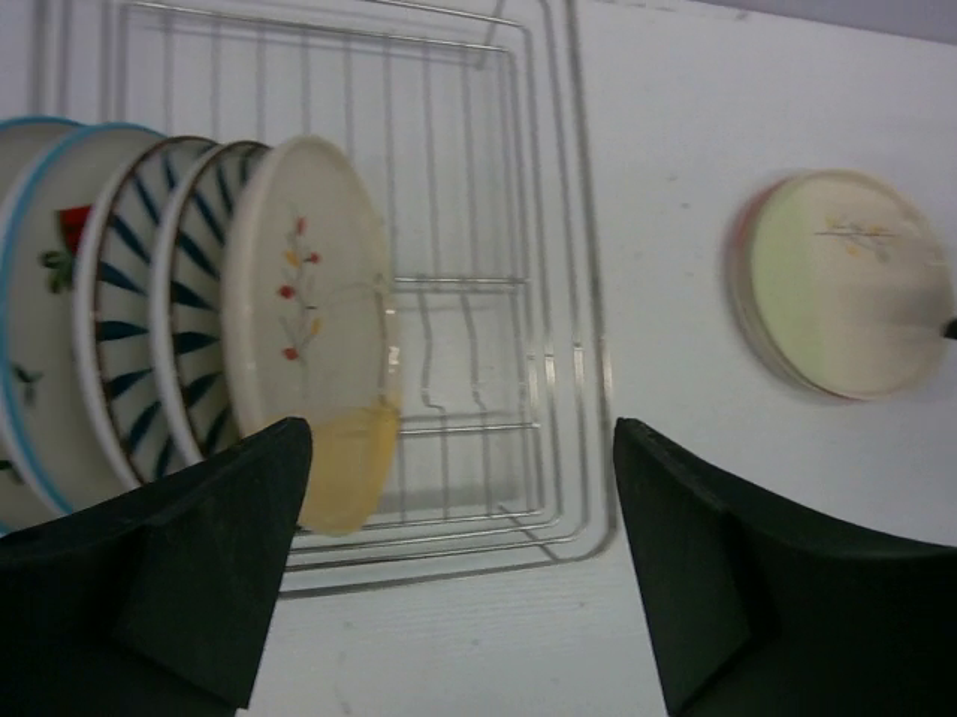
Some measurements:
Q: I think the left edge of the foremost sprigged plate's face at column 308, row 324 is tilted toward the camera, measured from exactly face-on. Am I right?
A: yes
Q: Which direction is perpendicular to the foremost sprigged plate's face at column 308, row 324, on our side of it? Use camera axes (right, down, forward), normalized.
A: [0.98, -0.06, -0.16]
